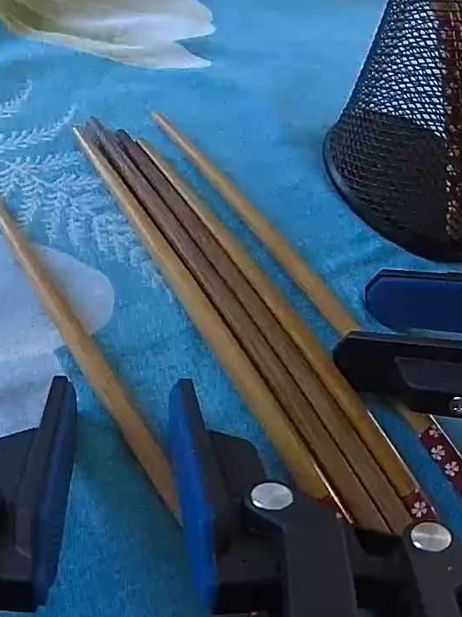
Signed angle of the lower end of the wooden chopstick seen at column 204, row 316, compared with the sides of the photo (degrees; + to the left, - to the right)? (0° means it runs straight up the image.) -34
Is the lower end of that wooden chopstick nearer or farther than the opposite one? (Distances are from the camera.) nearer
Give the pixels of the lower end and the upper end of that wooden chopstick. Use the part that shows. column 327, row 506 and column 75, row 127
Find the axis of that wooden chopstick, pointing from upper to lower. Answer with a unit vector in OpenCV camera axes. x=0.54, y=0.77, z=-0.35
